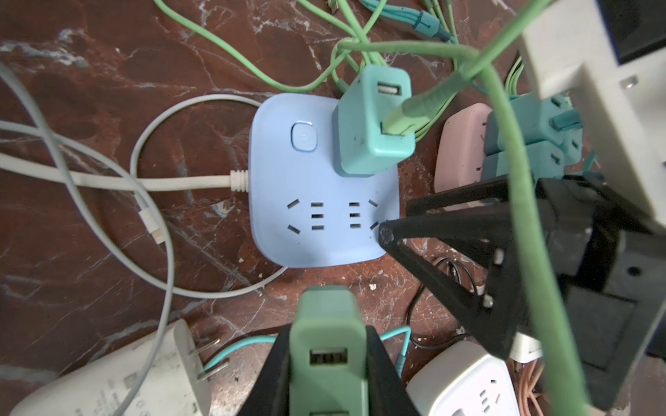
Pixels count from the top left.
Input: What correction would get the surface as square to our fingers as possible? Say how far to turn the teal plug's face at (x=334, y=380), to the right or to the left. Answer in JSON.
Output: {"turn": "left", "degrees": 1}
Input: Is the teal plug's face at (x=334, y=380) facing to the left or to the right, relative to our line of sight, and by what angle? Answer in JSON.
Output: {"direction": "right", "degrees": 3}
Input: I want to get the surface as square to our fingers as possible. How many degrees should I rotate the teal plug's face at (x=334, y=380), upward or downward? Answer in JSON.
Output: {"turn": "down", "degrees": 30}
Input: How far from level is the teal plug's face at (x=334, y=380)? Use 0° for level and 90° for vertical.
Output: 22°
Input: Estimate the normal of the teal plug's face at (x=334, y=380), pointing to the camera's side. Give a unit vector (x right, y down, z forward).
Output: [0.03, -0.05, -1.00]
